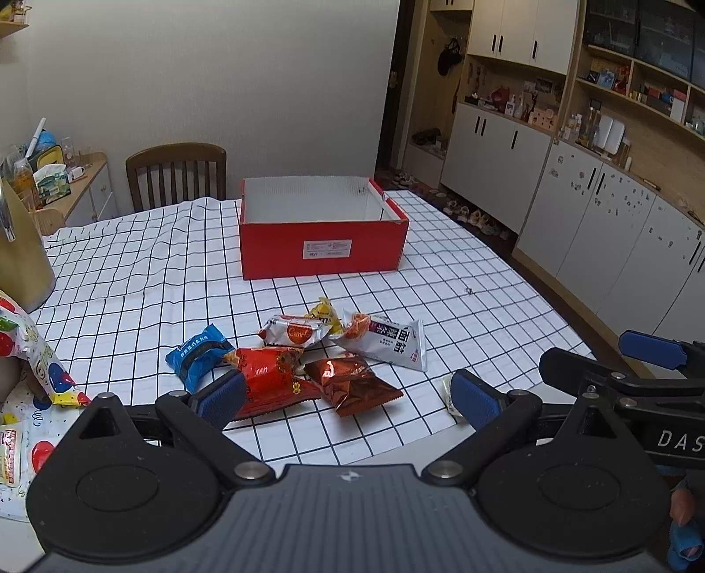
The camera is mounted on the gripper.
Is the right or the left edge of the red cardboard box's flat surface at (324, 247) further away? the right edge
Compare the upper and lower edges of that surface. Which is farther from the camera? the lower edge
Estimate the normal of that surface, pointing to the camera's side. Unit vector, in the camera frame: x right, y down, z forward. (0.25, 0.67, -0.70)
